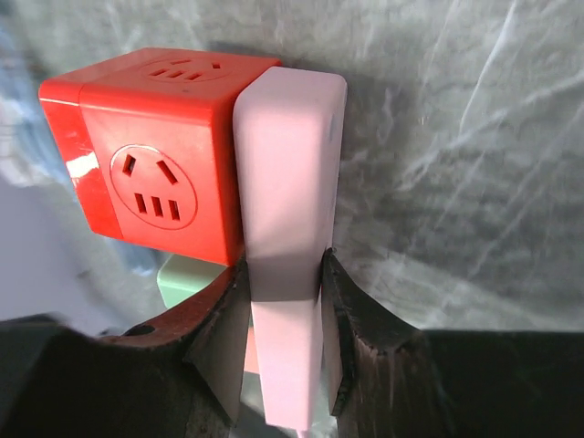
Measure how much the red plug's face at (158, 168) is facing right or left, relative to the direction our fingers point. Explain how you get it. Normal (right, down, forward): x=-0.29, y=0.57, z=-0.77
Fingers: x=0.02, y=-0.77, z=0.64
Result: 16° left
